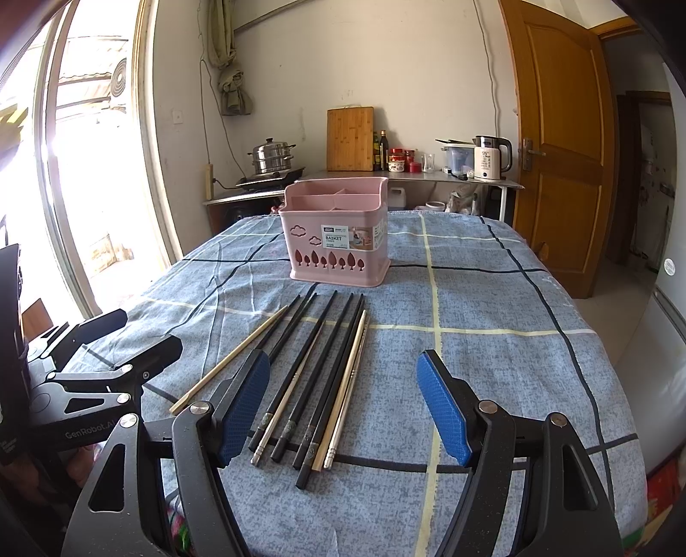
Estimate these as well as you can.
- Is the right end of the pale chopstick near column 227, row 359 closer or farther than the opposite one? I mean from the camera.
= Farther.
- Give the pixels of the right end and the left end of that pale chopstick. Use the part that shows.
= column 287, row 305 and column 170, row 412
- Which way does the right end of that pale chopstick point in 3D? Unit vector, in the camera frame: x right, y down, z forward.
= (0.47, -0.46, 0.75)
